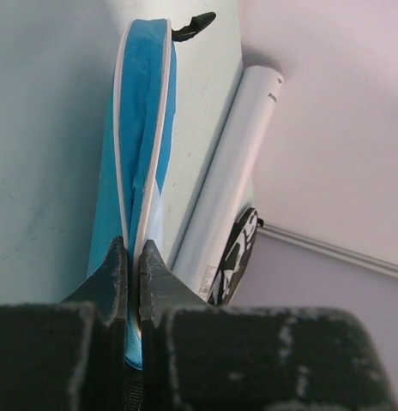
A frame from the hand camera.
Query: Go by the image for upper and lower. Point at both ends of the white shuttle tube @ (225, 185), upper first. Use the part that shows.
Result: (267, 67) and (186, 292)
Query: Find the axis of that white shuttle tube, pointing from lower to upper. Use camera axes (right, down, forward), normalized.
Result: x=0.34, y=-0.94, z=0.10
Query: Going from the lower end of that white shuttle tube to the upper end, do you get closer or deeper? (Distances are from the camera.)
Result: deeper
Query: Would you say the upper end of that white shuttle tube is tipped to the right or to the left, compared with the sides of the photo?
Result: right
